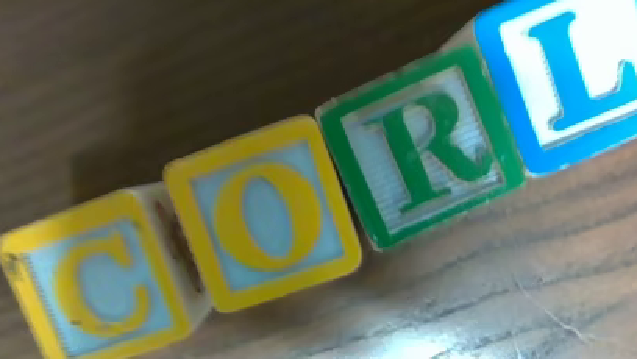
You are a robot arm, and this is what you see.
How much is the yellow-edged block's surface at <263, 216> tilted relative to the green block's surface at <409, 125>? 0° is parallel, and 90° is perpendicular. 1°
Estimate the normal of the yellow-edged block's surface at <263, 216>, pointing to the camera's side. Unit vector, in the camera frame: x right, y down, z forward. (-0.03, 0.06, -1.00)
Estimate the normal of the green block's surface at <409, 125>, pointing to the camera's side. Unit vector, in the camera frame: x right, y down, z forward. (-0.03, 0.06, -1.00)
